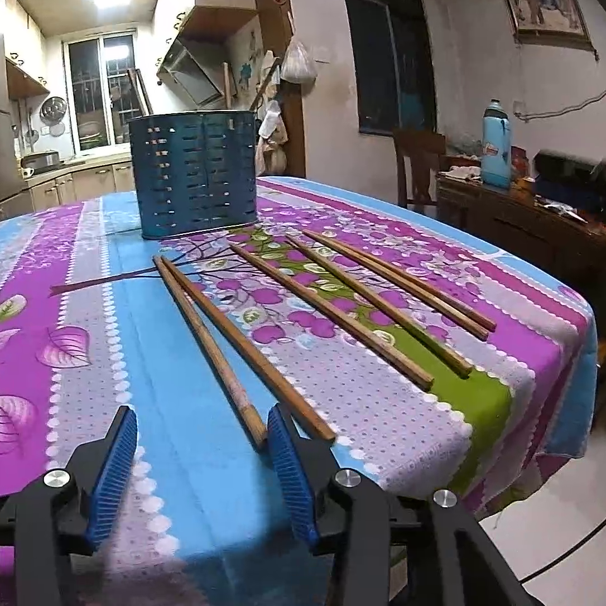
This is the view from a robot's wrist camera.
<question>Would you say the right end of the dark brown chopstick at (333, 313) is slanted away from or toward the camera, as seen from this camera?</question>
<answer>Toward.</answer>
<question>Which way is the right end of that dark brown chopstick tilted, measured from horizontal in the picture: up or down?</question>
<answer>Down.</answer>
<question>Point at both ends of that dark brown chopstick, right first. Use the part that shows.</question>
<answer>(431, 386) and (229, 245)</answer>
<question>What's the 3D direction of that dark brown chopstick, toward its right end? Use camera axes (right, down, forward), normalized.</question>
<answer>(0.58, 0.41, -0.71)</answer>
